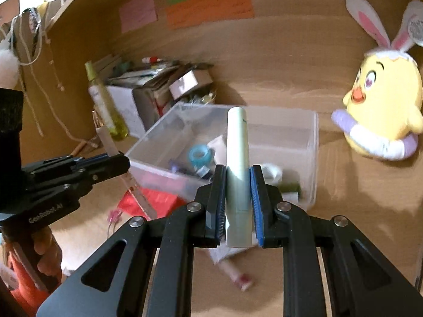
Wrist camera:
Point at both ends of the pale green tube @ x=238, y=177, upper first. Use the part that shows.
x=236, y=107 and x=240, y=247
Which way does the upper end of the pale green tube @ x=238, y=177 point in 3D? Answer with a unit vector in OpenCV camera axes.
[0.04, -0.92, 0.38]
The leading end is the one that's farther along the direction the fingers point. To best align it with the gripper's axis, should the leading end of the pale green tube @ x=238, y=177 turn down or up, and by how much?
turn it 43° down
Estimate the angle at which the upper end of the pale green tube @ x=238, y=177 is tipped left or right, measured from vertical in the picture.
2° left
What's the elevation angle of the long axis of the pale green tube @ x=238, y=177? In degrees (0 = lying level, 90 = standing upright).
22°
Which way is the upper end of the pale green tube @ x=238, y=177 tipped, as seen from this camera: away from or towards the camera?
away from the camera
